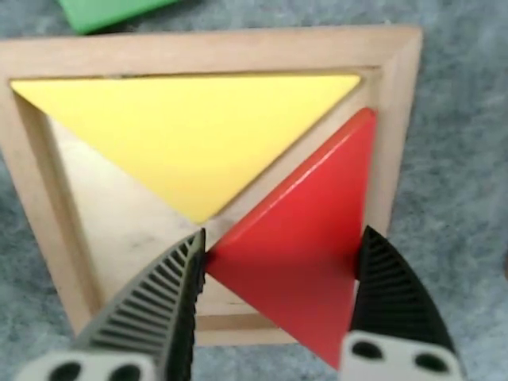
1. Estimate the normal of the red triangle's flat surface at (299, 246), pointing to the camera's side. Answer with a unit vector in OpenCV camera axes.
[0.05, 0.40, -0.91]
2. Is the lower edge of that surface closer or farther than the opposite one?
farther
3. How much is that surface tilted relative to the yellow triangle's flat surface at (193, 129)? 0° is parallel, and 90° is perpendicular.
4°
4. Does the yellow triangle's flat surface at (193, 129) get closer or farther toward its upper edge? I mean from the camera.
closer
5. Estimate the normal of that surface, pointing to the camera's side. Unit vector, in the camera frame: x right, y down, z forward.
[0.05, 0.47, -0.88]
